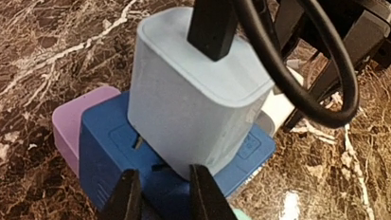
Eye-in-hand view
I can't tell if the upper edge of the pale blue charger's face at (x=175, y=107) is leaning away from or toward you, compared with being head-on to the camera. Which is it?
Toward

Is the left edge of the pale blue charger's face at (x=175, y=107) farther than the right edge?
Yes

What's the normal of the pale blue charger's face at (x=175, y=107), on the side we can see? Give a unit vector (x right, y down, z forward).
[-0.62, 0.44, -0.65]

